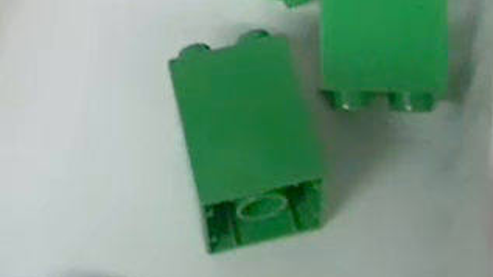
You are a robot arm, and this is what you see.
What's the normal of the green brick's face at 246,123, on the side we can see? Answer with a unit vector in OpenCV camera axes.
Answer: x=-0.06, y=-0.42, z=-0.91
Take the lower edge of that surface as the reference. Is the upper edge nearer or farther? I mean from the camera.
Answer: farther
